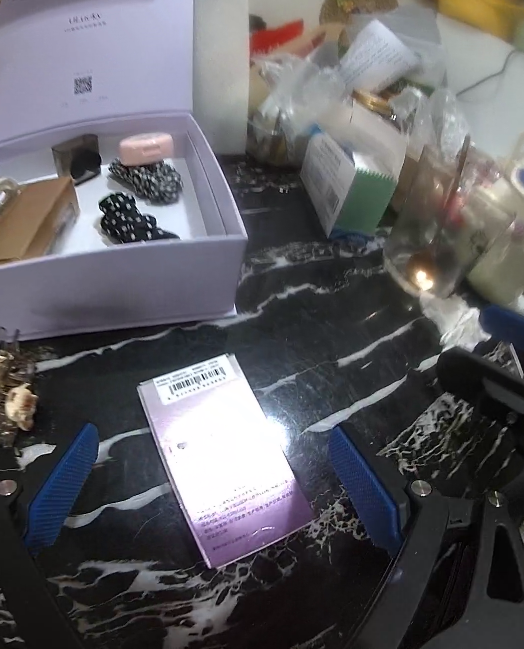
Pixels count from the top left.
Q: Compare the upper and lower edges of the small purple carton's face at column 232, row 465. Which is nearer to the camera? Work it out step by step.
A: Normal (right, down, forward): x=0.20, y=-0.58, z=-0.79
Result: Lower.
